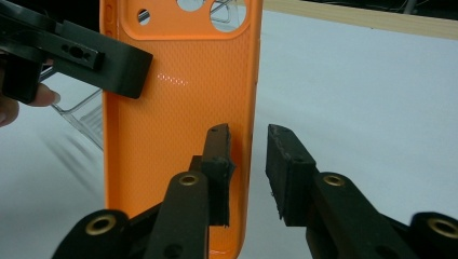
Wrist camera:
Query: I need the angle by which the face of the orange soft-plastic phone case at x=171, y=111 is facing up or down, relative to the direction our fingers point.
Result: up by 11 degrees
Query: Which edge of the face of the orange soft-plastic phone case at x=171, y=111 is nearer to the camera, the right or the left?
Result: right
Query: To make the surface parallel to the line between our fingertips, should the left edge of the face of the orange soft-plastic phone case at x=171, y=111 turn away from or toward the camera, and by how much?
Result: turn it toward the camera by 10 degrees
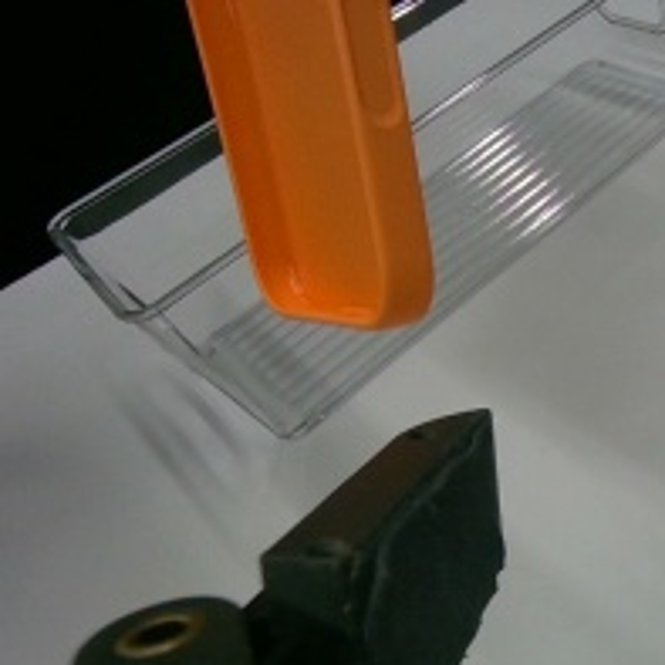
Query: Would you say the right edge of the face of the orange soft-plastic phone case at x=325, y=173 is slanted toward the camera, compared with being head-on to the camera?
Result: yes
